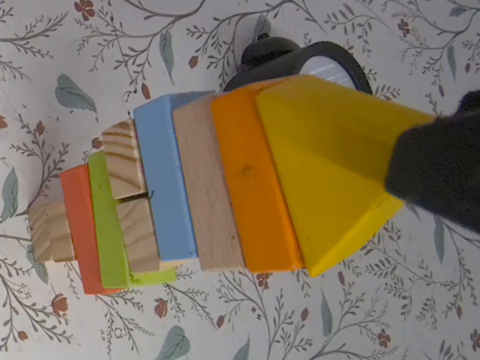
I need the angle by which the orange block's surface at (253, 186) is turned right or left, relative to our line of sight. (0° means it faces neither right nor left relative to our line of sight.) left by 27°
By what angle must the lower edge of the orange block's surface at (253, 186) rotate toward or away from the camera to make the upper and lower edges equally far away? turn it toward the camera by 8°
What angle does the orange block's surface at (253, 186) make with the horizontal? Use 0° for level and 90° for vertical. 87°
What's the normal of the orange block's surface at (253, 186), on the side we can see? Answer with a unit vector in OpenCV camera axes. (-0.46, 0.12, -0.88)
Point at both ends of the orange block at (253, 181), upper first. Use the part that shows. (231, 91) and (276, 273)
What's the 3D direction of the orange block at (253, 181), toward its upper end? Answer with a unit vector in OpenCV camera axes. (-0.24, -0.97, 0.00)
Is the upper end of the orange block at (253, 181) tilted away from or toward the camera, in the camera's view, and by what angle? toward by 1°
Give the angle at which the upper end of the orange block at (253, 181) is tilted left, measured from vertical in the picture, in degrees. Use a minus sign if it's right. 14
